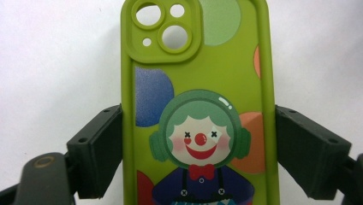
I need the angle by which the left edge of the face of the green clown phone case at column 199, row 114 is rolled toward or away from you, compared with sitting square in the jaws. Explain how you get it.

Normal (right, down, forward): (-0.02, -0.06, -1.00)
Line between the fingertips: (1.00, 0.00, 0.00)
Result: Away from me by 1 degree.

